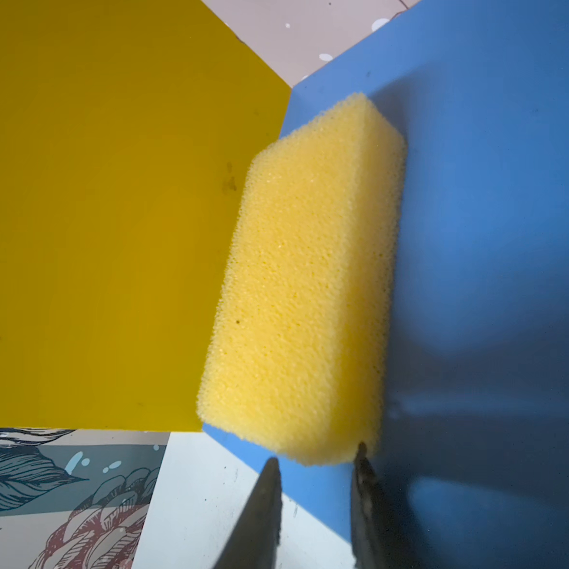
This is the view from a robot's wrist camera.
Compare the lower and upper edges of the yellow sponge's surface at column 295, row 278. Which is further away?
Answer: upper
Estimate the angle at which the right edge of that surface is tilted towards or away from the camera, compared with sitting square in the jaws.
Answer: 39° towards
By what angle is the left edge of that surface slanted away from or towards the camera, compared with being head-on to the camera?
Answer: 44° away
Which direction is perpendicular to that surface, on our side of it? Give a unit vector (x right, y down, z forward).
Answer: (-0.69, -0.28, -0.66)
